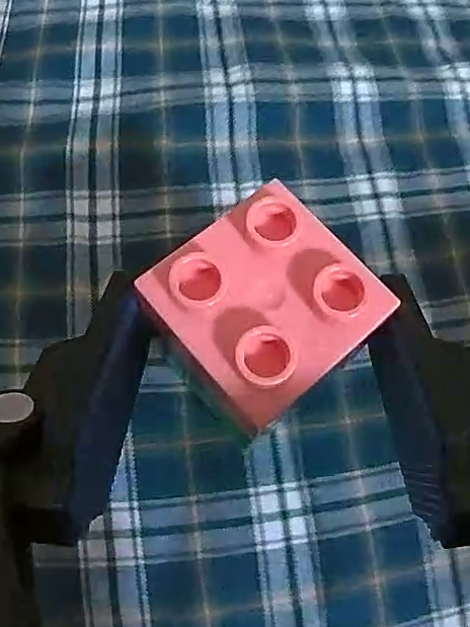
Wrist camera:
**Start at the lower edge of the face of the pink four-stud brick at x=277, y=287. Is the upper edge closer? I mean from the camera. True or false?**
False.

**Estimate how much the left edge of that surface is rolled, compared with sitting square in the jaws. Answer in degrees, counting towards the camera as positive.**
3

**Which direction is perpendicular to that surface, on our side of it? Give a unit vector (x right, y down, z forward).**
(0.03, -0.24, -0.97)

